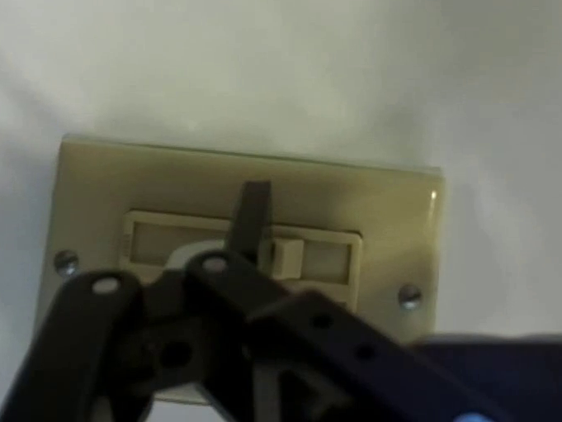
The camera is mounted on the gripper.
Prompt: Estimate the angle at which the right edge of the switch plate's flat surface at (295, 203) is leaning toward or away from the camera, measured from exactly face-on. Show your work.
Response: Normal (right, down, forward): (-0.07, 0.12, -0.99)
Result: 2 degrees toward the camera

